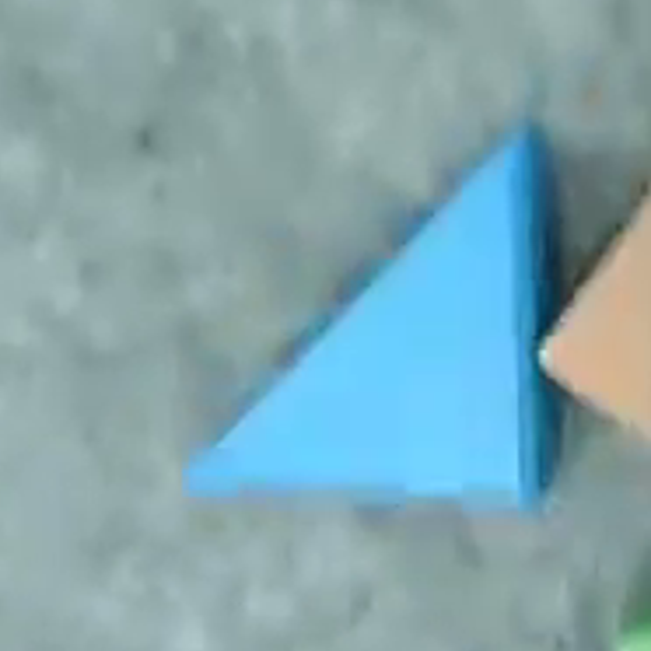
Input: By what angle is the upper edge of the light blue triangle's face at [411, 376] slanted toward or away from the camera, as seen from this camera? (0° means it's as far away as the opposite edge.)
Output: 9 deg toward
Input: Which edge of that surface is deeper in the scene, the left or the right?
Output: left
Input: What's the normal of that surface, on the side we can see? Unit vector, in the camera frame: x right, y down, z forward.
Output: (-0.37, 0.12, -0.92)
